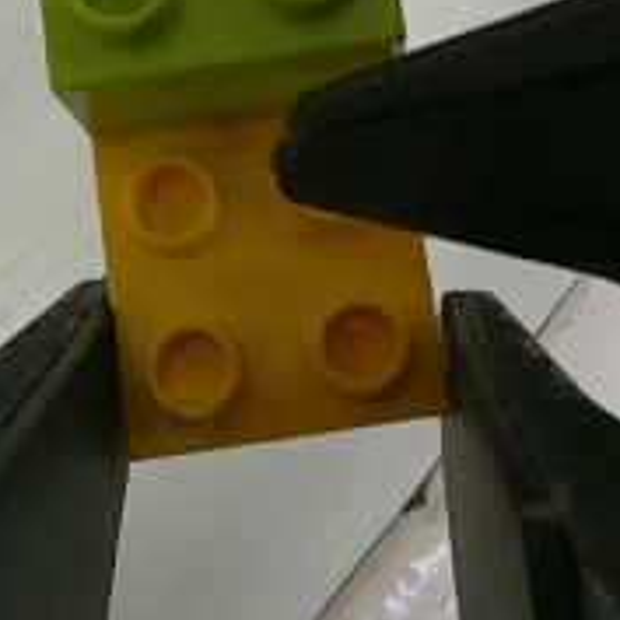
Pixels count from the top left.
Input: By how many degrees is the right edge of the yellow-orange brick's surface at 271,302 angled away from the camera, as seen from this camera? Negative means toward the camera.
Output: -5
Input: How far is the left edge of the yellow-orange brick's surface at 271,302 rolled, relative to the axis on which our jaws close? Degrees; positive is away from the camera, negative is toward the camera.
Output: 1
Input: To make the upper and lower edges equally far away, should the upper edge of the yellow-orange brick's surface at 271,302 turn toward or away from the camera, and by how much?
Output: turn it toward the camera by 1°
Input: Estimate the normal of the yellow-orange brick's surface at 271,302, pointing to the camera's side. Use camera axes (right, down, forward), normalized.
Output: [-0.06, 0.00, -1.00]
